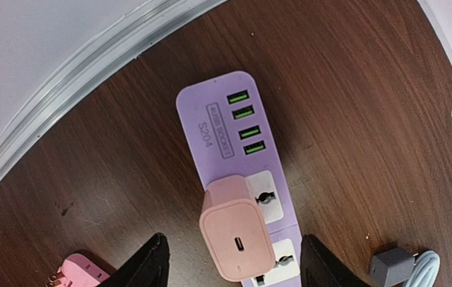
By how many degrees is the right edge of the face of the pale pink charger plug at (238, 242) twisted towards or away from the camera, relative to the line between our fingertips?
3° away from the camera.
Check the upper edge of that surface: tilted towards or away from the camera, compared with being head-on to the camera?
Towards the camera.
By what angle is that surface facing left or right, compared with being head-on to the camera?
5° right.
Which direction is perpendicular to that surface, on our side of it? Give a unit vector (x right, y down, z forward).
x=0.02, y=0.12, z=-0.99
